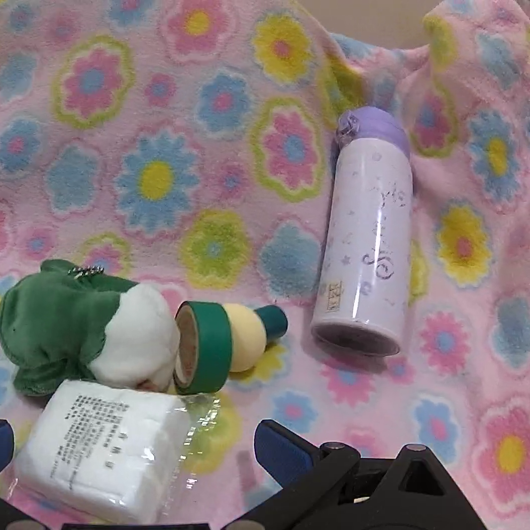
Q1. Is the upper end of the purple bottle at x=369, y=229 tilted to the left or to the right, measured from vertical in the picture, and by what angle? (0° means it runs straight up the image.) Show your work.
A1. Ends: upper x=373, y=107; lower x=348, y=351
Result: right by 6°

